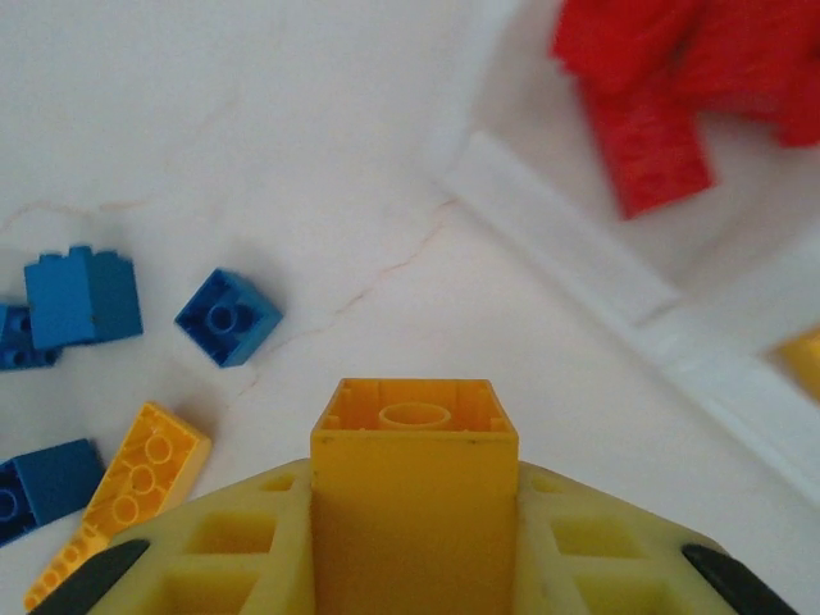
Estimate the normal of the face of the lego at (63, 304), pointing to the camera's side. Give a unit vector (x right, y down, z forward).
[-0.16, -0.05, -0.99]
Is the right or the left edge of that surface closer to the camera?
right
